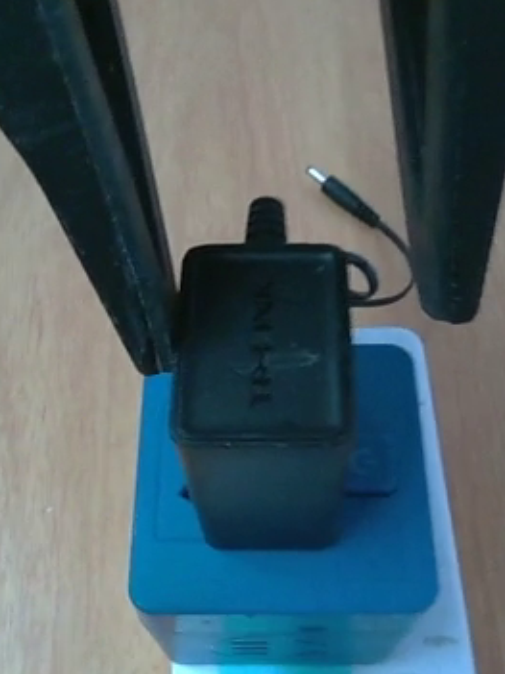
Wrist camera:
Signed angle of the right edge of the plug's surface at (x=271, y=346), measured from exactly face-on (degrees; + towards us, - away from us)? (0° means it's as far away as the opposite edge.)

1

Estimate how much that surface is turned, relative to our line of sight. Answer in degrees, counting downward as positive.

-32

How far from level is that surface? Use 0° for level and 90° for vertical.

3°

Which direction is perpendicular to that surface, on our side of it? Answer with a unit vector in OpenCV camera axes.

(-0.03, -0.54, -0.84)

